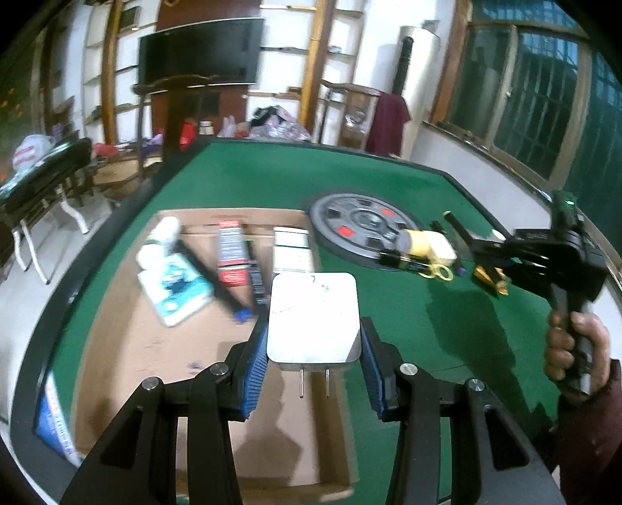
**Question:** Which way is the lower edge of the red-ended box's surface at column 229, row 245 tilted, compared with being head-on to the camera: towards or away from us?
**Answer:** towards

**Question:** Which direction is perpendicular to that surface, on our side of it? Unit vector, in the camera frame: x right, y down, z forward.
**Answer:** [0.17, -0.76, -0.63]

